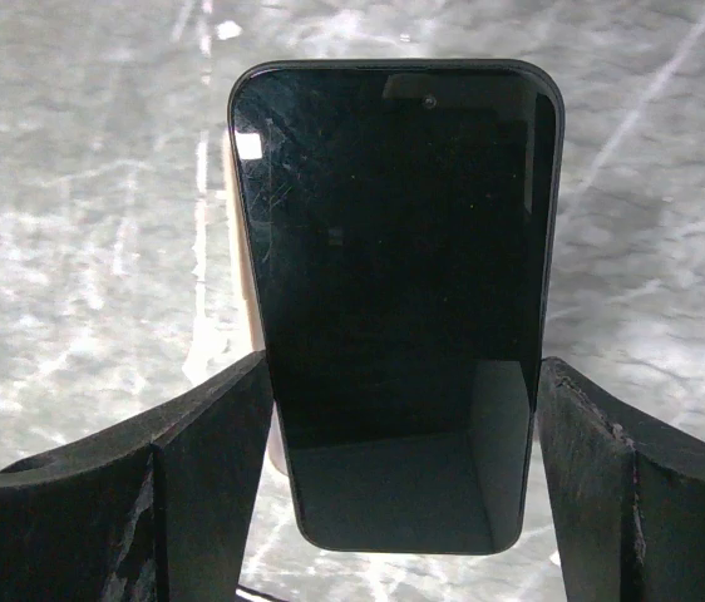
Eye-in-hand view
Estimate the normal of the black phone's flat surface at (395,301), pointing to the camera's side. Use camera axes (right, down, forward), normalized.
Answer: (-0.20, 0.40, -0.89)
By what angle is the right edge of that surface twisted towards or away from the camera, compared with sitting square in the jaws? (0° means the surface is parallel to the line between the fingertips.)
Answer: 4 deg towards
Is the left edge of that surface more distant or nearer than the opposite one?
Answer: More distant
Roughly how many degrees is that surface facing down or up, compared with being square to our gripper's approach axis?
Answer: 26 deg up
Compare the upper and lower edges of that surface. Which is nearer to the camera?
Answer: Upper
